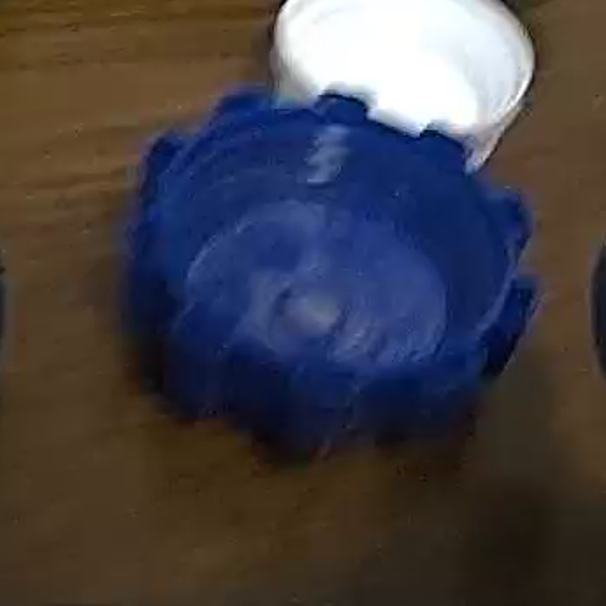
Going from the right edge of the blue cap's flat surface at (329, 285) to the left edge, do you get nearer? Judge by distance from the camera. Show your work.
Normal (right, down, forward): x=0.18, y=-0.67, z=-0.72
Result: Yes
